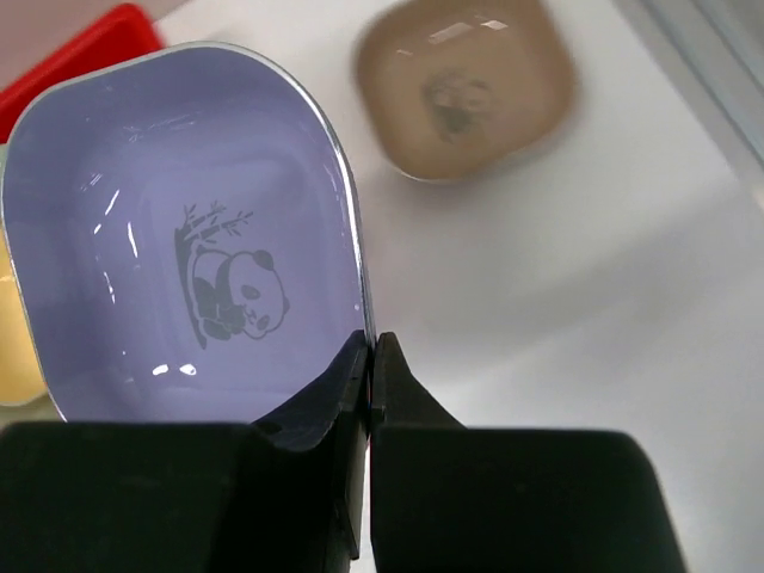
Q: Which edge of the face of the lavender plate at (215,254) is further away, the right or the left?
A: left
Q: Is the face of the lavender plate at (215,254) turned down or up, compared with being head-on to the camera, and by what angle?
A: 10° down
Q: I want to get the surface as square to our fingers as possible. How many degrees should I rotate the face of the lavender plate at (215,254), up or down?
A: turn it 38° down
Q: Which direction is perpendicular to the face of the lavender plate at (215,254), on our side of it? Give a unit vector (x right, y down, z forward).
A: (-0.23, 0.21, -0.95)
